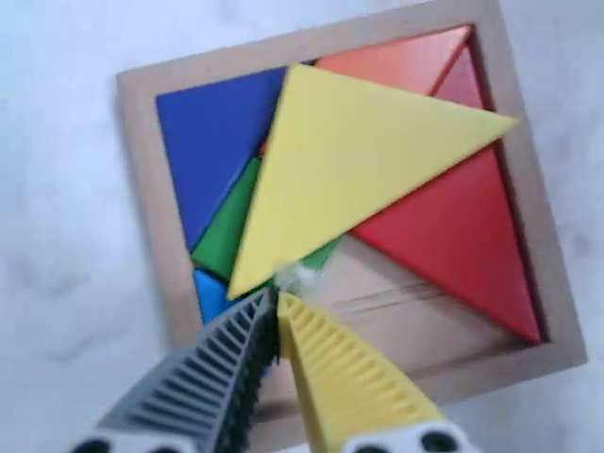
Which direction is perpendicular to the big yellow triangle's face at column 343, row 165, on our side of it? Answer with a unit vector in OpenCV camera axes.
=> (0.01, -0.09, -1.00)
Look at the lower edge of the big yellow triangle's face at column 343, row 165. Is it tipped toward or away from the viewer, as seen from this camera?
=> Toward
